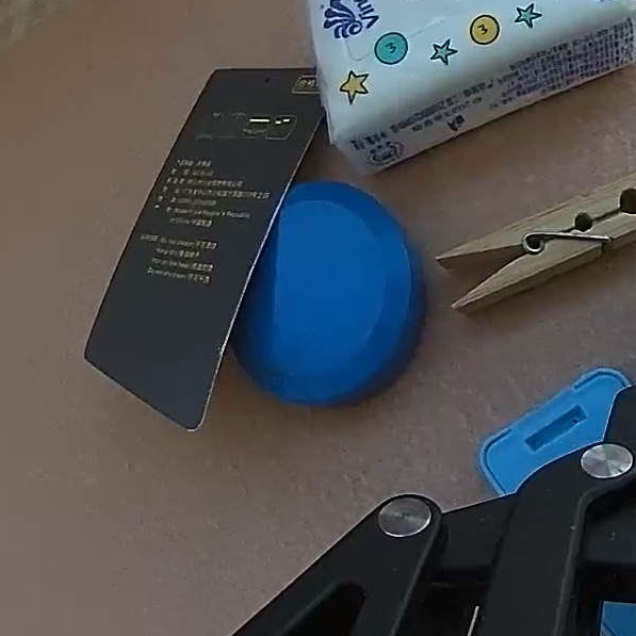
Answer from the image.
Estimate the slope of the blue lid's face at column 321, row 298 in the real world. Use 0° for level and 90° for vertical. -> 3 deg
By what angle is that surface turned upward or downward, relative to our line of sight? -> upward by 13 deg
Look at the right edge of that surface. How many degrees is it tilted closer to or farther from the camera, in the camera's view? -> closer to the camera by 24 deg
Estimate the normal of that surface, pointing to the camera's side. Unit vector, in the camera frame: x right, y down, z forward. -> [-0.41, -0.17, -0.89]
